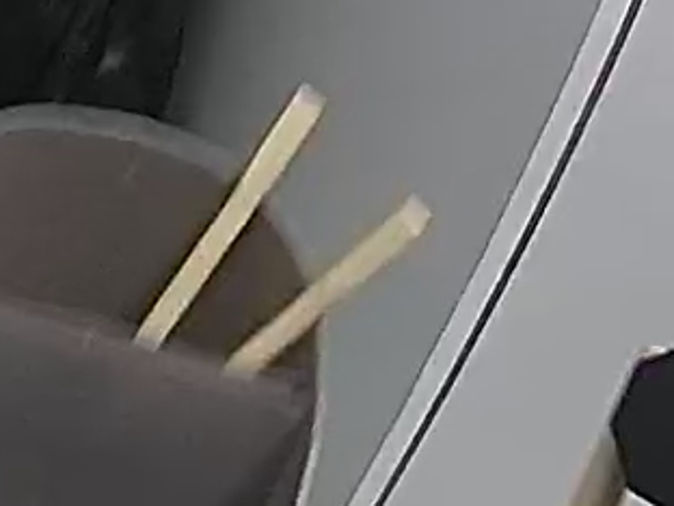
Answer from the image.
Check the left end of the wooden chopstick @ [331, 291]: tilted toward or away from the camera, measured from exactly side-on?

away

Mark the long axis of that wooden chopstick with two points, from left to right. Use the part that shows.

[232, 372] and [428, 208]

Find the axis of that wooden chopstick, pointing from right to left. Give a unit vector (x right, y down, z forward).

(-0.74, 0.62, 0.25)

